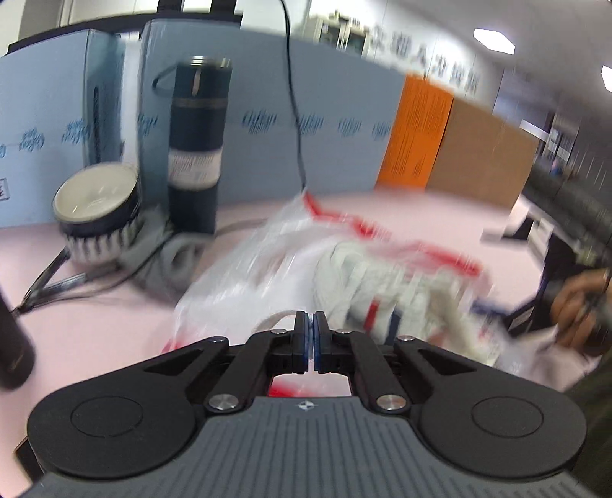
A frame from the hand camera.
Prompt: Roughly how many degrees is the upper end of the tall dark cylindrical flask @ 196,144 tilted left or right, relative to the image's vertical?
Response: 5 deg right

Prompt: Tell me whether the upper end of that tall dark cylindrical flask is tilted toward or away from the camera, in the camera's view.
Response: toward the camera

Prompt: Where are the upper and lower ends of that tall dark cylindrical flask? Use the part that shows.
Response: 209,57 and 192,233

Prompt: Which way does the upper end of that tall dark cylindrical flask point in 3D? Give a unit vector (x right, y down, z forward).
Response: (0.21, -0.82, -0.53)

